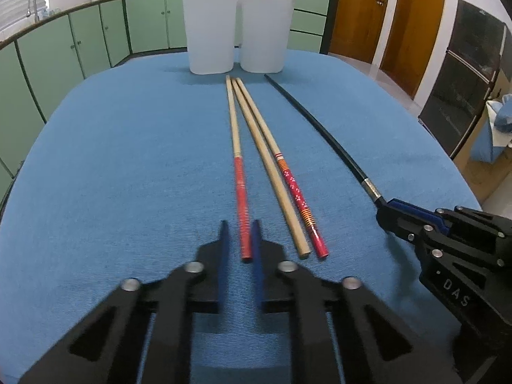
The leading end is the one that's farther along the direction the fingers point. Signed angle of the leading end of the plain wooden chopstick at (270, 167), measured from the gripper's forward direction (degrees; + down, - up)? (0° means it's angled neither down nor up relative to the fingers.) -35
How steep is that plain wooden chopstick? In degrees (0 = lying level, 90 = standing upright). 0 degrees.
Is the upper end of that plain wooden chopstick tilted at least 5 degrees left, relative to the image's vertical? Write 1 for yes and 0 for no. 1
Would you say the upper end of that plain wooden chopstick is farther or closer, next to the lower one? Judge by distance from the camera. Farther.
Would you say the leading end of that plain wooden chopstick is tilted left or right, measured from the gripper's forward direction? Left.
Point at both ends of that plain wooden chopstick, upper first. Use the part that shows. (231, 79) and (305, 256)
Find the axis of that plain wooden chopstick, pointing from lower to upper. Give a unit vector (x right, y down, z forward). [-0.26, -0.80, 0.54]
